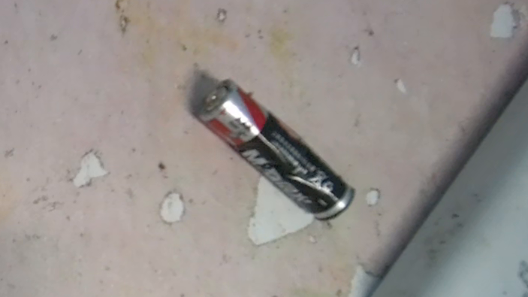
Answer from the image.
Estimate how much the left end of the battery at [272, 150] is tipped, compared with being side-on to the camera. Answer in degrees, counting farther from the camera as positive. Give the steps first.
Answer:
Ends: left [209, 93]; right [341, 212]
Axis, right to left (right, down, forward): x=-0.62, y=-0.60, z=-0.50
Result: -31
